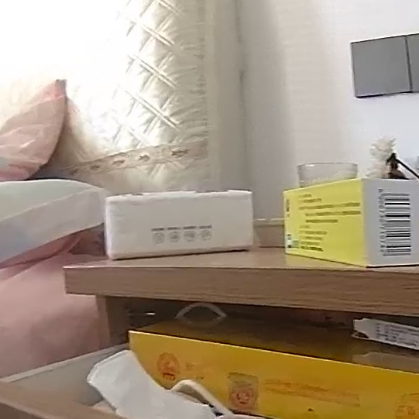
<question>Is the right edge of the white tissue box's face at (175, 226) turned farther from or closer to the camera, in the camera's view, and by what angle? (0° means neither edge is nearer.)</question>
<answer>Farther from the camera by 8 deg</answer>
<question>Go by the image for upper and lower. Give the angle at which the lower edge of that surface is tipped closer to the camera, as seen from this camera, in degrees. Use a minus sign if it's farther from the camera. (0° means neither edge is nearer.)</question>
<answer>2</answer>
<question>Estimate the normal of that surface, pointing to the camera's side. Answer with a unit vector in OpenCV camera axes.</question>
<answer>x=0.20, y=-0.06, z=-0.98</answer>
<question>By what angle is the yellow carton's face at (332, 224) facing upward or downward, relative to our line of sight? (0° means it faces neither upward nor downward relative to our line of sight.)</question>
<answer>Downward by 4 deg</answer>
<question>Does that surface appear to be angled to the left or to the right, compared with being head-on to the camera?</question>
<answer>To the left</answer>
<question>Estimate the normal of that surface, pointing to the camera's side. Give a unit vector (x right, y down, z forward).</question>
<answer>x=-0.98, y=0.04, z=-0.17</answer>
